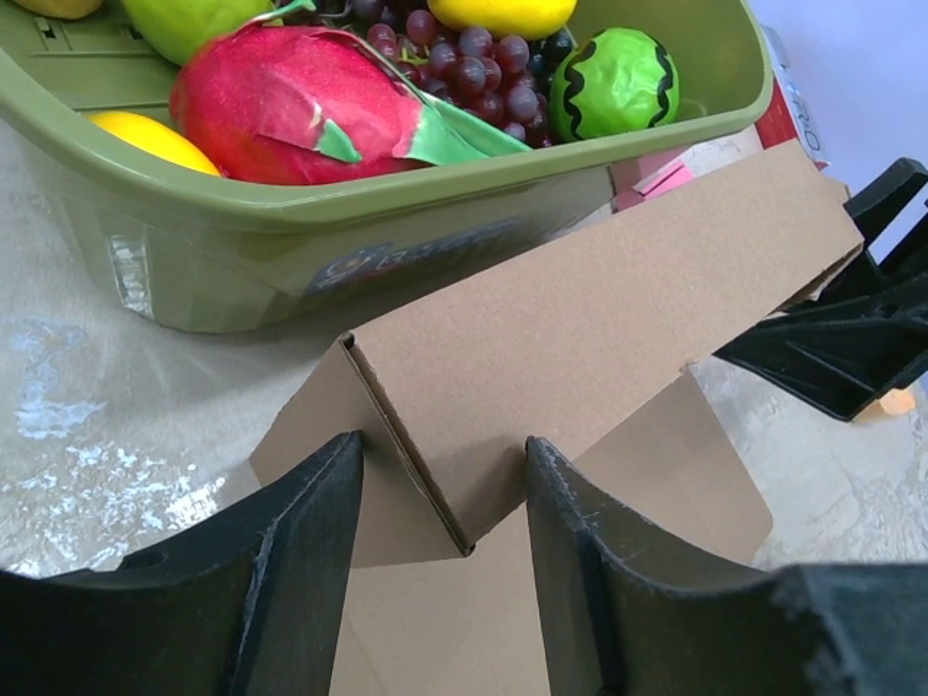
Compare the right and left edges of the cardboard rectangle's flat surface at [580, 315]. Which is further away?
the right edge
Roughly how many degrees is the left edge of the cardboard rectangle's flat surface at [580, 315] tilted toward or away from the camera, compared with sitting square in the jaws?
toward the camera by 25°
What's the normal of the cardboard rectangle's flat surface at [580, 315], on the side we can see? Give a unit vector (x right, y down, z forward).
x=0.43, y=-0.34, z=-0.84
